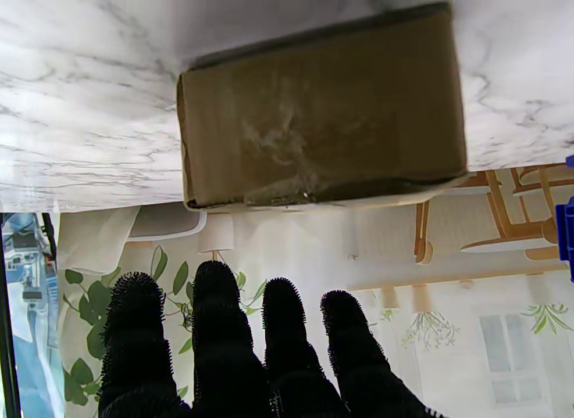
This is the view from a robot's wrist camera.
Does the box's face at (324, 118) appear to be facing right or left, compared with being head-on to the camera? left
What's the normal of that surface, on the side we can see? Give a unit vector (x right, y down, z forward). [-0.32, 0.09, -0.94]
